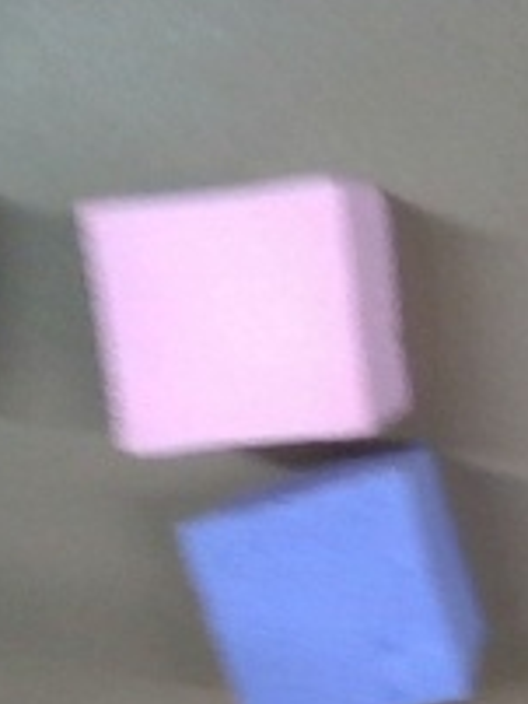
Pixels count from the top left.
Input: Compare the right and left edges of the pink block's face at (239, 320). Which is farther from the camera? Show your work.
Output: Normal (right, down, forward): (-0.24, 0.06, -0.97)
Result: Left
